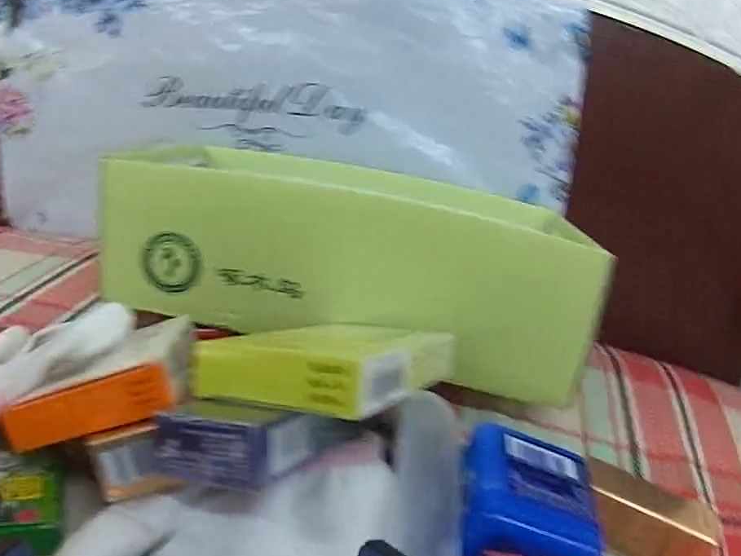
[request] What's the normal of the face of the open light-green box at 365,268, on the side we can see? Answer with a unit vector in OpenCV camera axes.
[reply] [-0.13, 0.28, -0.95]
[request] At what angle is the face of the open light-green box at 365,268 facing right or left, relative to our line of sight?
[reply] Left by 8 degrees.
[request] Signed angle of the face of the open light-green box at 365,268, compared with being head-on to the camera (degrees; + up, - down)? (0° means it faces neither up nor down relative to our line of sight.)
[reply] -16
